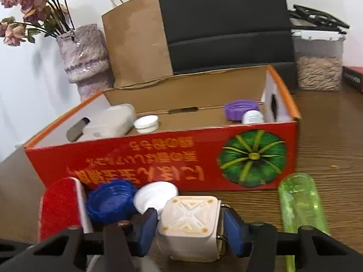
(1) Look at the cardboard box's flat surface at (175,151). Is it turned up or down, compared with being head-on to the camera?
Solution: Down.
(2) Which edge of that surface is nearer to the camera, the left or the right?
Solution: Right.
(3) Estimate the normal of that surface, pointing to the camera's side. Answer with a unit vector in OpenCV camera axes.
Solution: (-0.23, 0.51, -0.83)
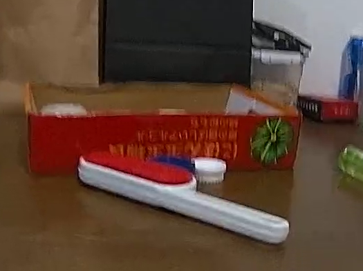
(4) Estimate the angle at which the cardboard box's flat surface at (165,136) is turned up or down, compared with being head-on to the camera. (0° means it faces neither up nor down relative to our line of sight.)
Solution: Down by 17 deg.
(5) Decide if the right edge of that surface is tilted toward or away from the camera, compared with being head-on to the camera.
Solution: Away.
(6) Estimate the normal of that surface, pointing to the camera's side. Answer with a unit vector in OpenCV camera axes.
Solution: (0.29, 0.28, -0.92)
